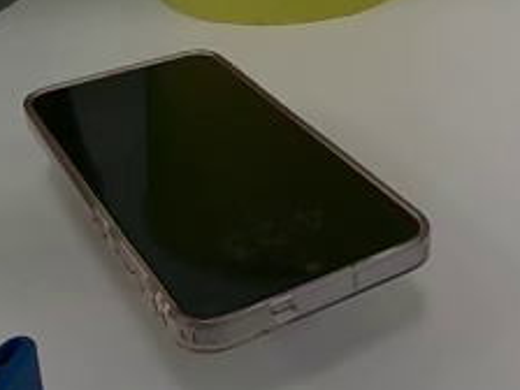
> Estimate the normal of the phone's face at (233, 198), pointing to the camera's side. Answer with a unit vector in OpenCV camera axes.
x=-0.09, y=-0.84, z=-0.54
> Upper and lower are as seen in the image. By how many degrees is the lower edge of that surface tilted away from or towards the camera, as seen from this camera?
57 degrees towards the camera.
